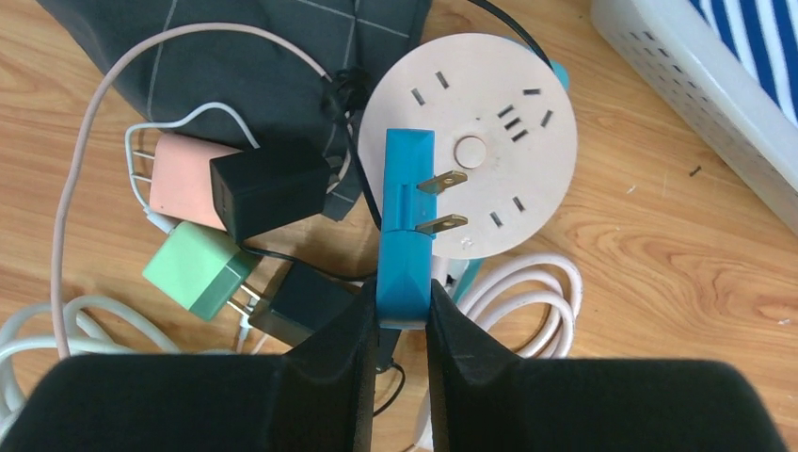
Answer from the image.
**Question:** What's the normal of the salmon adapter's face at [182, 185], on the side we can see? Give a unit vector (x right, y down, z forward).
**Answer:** [0.04, 0.27, -0.96]

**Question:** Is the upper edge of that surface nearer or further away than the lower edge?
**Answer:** nearer

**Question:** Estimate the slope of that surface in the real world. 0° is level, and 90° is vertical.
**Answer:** 3 degrees

